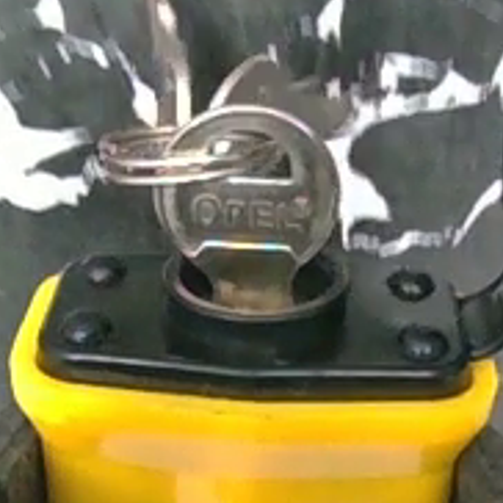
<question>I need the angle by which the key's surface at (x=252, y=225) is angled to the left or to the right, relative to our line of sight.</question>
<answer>2 degrees right</answer>
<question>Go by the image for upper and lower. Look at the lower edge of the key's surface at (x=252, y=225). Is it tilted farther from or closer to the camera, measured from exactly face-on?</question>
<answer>farther</answer>
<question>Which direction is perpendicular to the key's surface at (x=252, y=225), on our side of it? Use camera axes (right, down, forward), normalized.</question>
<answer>x=0.04, y=0.29, z=-0.96</answer>
